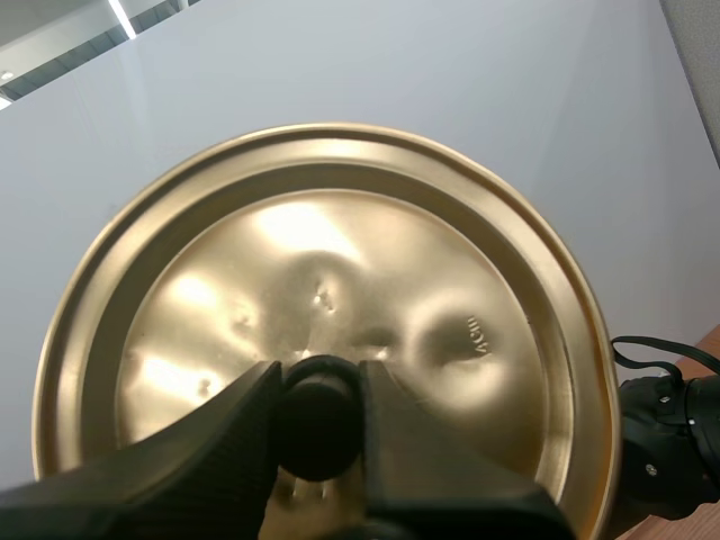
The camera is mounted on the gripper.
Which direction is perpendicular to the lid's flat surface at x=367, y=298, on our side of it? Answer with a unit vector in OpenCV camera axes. [-0.07, -0.13, -0.99]
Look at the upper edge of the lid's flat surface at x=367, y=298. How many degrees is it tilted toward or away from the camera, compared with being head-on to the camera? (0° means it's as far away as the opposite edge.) away from the camera by 4°
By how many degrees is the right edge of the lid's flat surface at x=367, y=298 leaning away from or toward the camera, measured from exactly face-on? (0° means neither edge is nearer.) toward the camera by 3°
